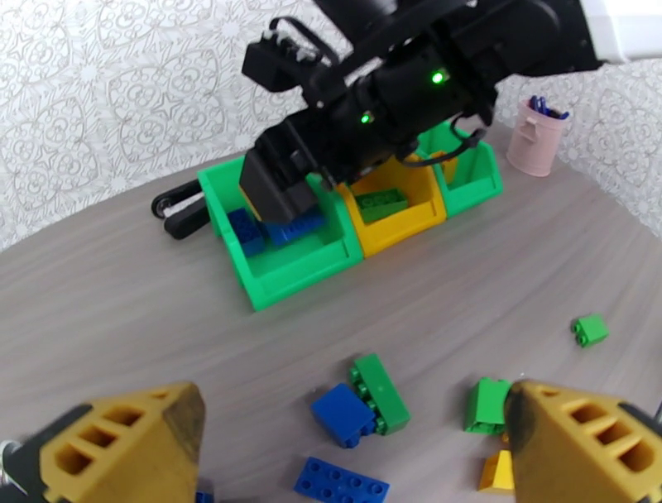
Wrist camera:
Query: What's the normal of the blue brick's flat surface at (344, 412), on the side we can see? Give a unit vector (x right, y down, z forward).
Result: (-0.03, -0.69, -0.72)
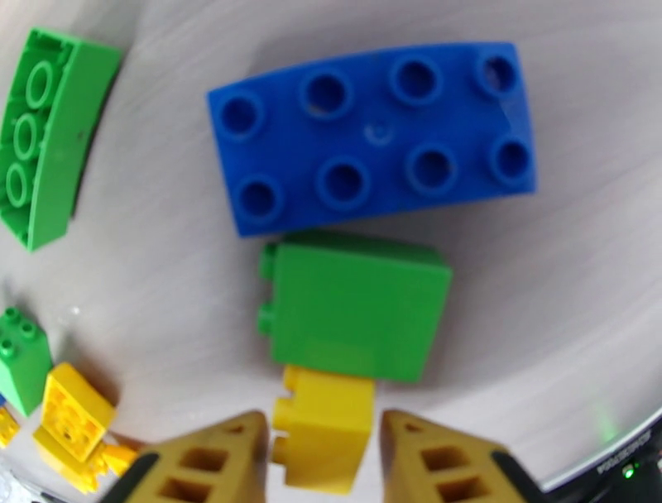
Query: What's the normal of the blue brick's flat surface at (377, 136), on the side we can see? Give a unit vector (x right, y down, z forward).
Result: (-0.14, 0.32, -0.94)
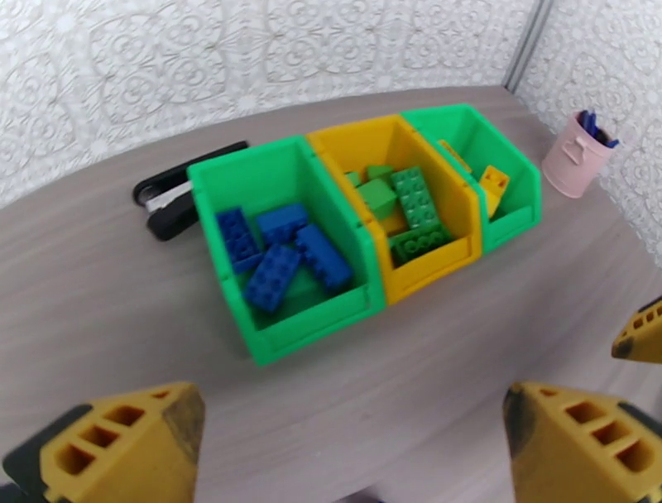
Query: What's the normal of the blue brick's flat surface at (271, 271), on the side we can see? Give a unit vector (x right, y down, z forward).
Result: (0.11, -0.52, -0.85)
